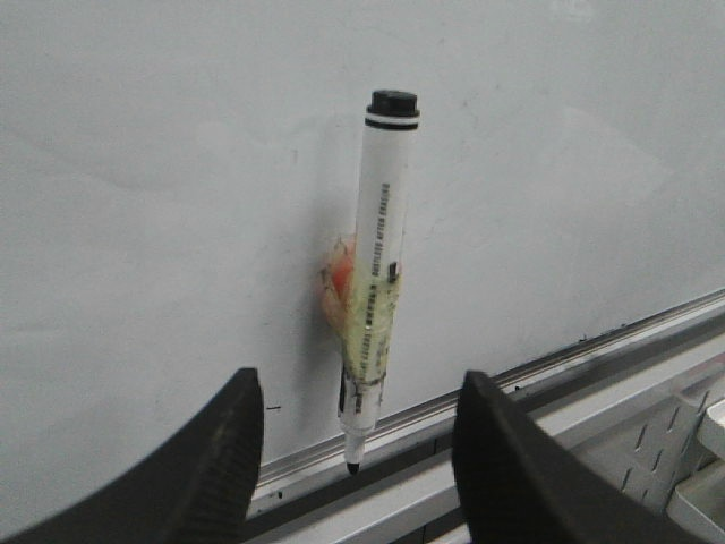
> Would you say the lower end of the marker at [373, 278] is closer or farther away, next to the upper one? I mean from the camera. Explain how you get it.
Ends: lower [354, 473]; upper [392, 90]
Axis, upper to lower (right, down, forward): [-0.08, 0.89, 0.45]
Result: Farther away.
